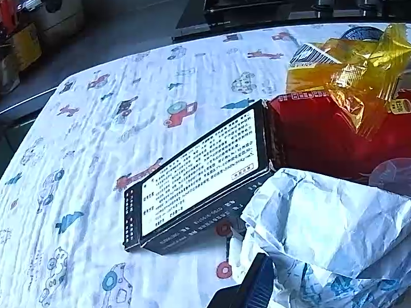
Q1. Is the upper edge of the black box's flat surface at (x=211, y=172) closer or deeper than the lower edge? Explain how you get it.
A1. Normal (right, down, forward): [-0.75, -0.41, -0.51]
Result: deeper

